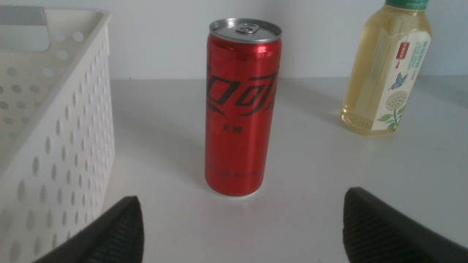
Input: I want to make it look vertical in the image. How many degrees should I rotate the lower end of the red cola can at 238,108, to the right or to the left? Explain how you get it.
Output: Ends: lower 233,195; upper 244,18
Result: Turn it right by 3°.
